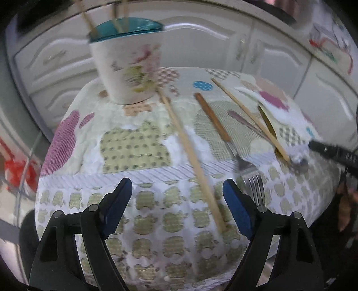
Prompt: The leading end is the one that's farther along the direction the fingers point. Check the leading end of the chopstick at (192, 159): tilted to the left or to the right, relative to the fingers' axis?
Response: Left.

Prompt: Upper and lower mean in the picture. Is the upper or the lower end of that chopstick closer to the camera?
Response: Lower.

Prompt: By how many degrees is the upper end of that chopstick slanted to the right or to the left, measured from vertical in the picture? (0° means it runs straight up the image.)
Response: Left by 24 degrees.

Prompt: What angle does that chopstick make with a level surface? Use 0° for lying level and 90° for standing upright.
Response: 0 degrees.

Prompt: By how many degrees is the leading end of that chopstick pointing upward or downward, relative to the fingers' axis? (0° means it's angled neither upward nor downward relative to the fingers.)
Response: Up by 38 degrees.

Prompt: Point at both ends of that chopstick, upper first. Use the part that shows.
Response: (159, 87) and (224, 231)

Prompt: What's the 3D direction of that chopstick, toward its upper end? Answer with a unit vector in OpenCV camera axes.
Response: (-0.31, -0.76, 0.57)

